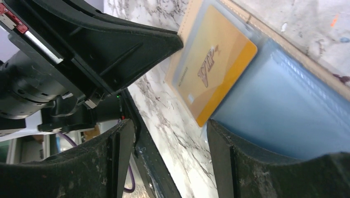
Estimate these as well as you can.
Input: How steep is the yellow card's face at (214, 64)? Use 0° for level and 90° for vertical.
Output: 0°
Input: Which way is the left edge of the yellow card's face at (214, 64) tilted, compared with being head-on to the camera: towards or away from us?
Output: away from us
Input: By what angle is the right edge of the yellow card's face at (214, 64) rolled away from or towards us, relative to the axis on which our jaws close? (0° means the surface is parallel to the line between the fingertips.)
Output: towards us by 59°
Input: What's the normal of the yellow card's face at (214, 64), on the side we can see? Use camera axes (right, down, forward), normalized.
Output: x=-0.86, y=0.13, z=-0.49
